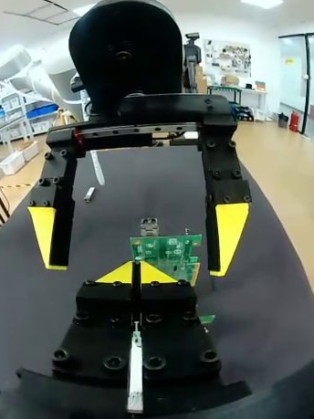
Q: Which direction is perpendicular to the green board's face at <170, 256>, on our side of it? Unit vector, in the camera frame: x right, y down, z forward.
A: x=-0.01, y=0.60, z=-0.80
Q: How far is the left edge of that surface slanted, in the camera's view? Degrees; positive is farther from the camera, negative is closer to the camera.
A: -3
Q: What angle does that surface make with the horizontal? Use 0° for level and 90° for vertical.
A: 87°
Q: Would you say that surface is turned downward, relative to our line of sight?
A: yes
